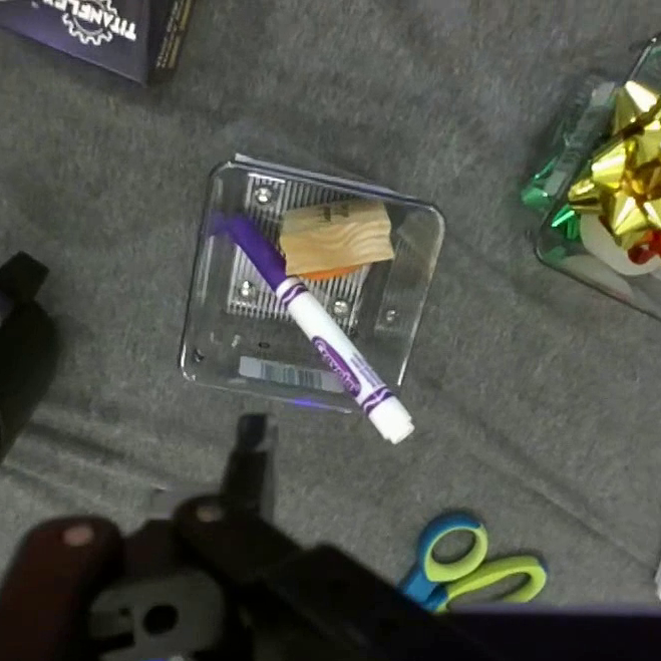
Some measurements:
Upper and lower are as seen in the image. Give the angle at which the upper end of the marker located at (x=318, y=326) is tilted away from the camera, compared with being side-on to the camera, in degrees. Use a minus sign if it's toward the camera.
23
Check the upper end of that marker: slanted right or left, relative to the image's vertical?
Left.
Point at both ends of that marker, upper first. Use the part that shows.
(x=229, y=212) and (x=404, y=438)
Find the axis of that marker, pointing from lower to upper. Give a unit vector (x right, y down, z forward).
x=-0.57, y=-0.73, z=0.37
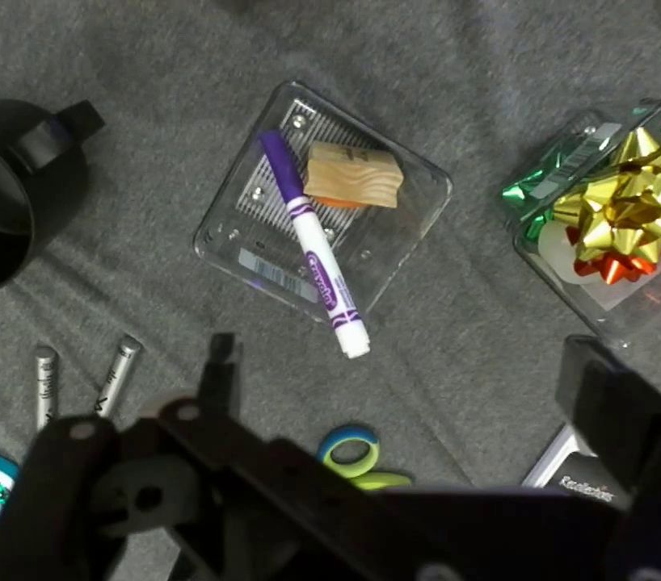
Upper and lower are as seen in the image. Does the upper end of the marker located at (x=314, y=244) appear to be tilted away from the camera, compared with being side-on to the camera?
Yes.
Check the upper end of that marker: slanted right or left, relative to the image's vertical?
Left.
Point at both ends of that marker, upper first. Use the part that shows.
(x=268, y=130) and (x=359, y=356)
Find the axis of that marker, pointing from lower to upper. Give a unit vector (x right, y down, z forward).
x=-0.36, y=-0.90, z=0.26
